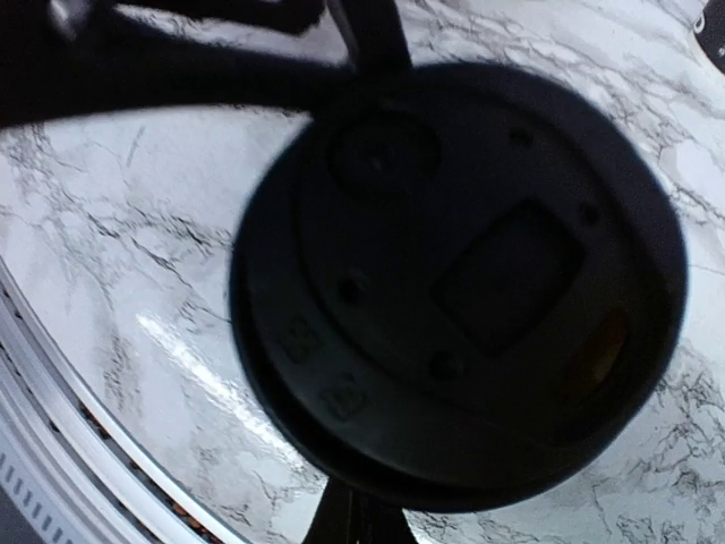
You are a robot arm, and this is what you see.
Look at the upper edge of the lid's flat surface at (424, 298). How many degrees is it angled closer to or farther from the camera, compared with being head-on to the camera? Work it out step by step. Normal (right, down, forward): [-0.12, -0.21, -0.97]
Result: farther from the camera by 8°
